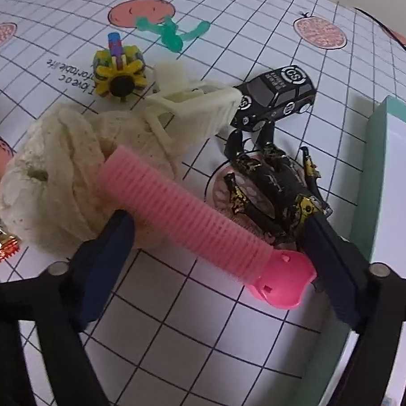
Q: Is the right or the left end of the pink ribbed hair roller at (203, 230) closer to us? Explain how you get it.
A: Ends: right (306, 291); left (106, 160)
Axis, left to right (right, down, forward): [0.82, 0.56, 0.12]
Result: left
